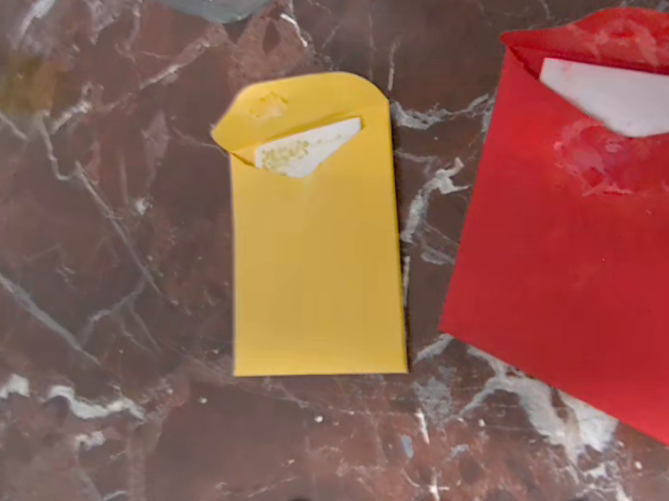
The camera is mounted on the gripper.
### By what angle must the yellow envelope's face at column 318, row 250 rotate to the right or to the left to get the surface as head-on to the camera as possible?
turn it 45° right

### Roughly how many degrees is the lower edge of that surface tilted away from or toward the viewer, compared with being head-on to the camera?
1° toward

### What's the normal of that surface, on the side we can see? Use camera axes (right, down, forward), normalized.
x=-0.69, y=-0.01, z=-0.72

